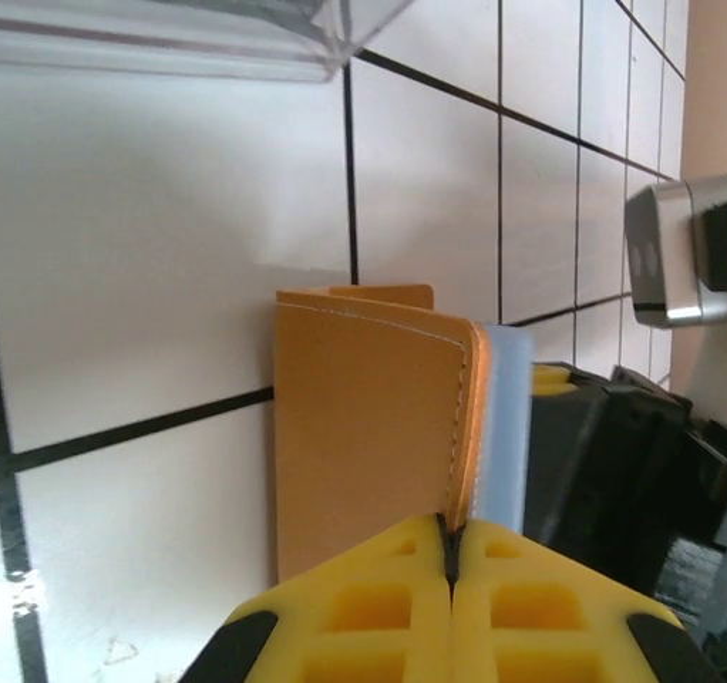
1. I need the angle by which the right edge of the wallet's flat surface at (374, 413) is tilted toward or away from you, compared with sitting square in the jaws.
Toward by 48°.
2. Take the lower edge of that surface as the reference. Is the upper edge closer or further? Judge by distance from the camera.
Closer.
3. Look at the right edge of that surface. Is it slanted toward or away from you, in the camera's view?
Toward.
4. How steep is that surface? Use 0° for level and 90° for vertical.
75°.
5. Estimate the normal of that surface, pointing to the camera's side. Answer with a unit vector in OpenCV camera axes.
x=-0.83, y=0.07, z=-0.55
